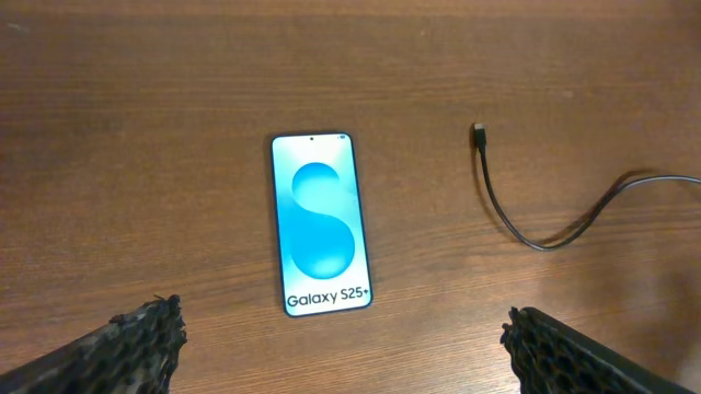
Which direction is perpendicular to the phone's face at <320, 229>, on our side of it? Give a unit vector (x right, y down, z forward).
x=0.16, y=-0.22, z=-0.96
